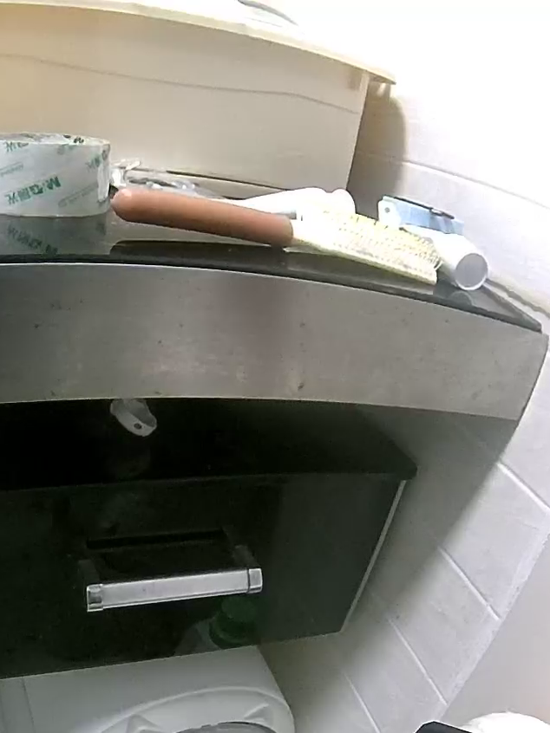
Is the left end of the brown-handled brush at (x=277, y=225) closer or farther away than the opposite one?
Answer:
Closer.
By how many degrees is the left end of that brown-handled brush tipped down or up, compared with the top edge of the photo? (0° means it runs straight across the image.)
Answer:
9° up.
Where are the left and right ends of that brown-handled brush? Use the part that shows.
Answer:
(x=112, y=208) and (x=439, y=261)
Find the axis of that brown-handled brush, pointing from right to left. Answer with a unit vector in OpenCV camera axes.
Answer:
(-0.89, -0.04, -0.46)
